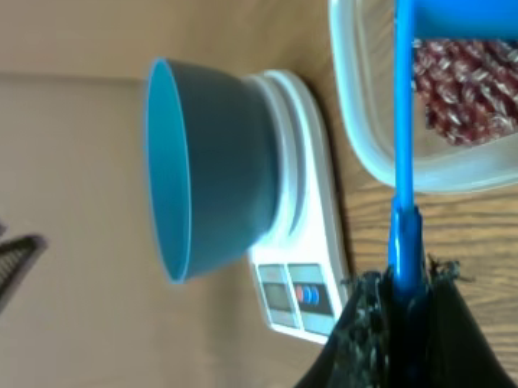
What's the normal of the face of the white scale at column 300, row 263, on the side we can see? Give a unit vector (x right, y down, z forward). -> (-0.91, 0.19, -0.36)
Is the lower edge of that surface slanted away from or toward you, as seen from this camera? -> Away
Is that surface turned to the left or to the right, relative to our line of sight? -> Left
